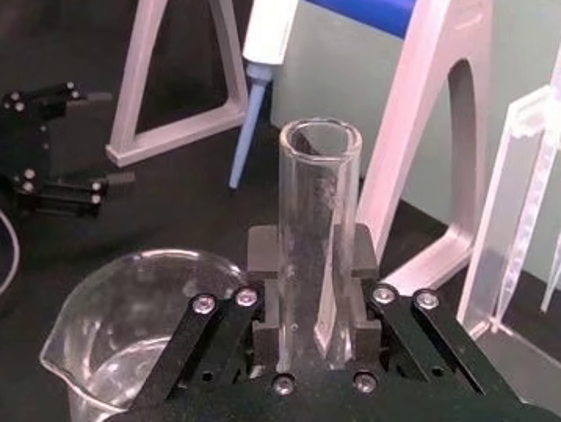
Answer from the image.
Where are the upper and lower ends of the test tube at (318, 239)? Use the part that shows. (324, 119) and (311, 373)
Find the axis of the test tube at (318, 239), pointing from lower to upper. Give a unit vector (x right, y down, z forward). (0.03, -0.86, -0.50)
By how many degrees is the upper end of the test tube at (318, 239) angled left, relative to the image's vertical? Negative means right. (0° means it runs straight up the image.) -3
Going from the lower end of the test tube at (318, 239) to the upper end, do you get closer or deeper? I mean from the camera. Closer.
